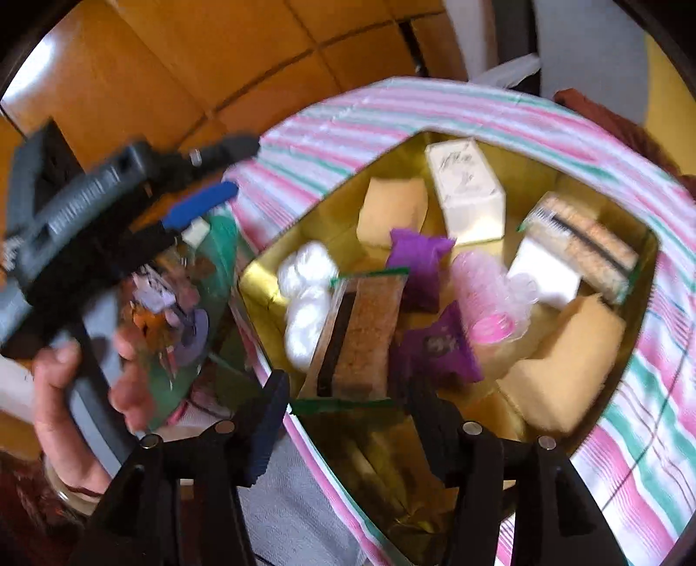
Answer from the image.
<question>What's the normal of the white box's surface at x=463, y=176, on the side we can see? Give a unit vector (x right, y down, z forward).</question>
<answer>[-0.40, -0.51, -0.76]</answer>
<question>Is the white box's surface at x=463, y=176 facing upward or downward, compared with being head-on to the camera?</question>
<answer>Upward</answer>
